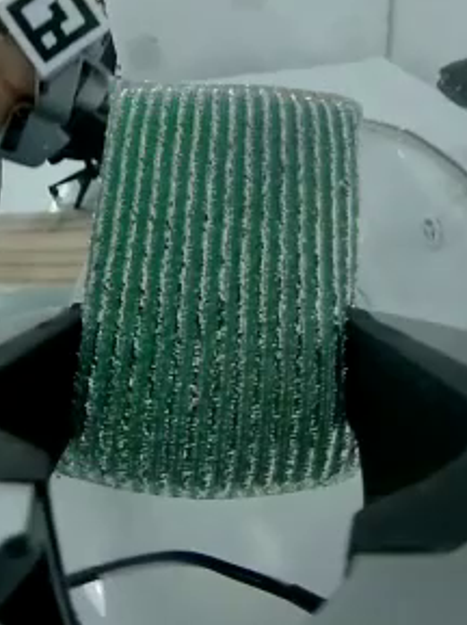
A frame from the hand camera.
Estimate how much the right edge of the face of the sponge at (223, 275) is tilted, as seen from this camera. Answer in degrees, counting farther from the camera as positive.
7
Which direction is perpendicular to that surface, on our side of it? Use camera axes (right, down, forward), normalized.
(0.15, 0.14, -0.98)
